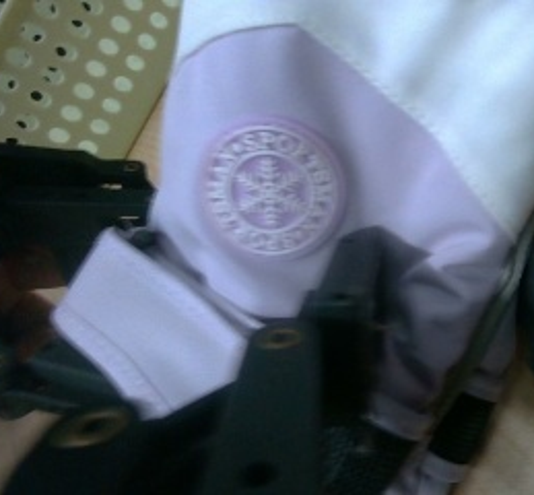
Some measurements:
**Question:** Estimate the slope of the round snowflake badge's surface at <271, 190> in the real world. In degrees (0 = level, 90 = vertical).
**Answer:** 43 degrees

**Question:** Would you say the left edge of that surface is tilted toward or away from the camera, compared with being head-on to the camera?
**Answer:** away from the camera

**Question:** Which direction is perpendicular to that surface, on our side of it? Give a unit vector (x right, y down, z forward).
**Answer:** (-0.30, 0.20, -0.93)

